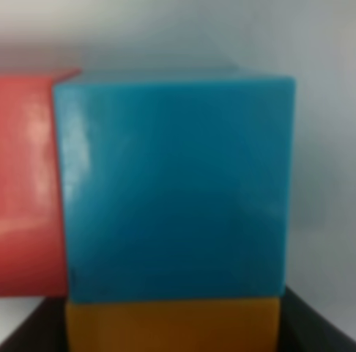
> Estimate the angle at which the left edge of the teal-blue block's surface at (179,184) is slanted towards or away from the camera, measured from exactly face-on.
5 degrees towards the camera
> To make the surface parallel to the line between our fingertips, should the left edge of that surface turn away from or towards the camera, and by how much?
0 degrees
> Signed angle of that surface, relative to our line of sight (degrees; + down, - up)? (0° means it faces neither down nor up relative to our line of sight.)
17
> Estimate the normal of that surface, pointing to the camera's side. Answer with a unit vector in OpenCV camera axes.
x=0.08, y=0.27, z=-0.96
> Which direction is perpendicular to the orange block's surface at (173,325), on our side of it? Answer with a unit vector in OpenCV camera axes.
x=0.08, y=0.28, z=-0.96
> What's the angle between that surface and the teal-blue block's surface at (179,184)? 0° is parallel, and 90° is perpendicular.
1 degree
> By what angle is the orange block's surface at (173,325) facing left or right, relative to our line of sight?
4 degrees right
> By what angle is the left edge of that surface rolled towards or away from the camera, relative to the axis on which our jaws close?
0 degrees
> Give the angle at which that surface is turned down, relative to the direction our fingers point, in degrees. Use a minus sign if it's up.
-6
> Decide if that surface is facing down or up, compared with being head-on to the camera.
down
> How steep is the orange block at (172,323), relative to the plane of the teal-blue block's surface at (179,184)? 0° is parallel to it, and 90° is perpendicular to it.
0 degrees
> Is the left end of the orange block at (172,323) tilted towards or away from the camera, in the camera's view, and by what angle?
3 degrees towards the camera
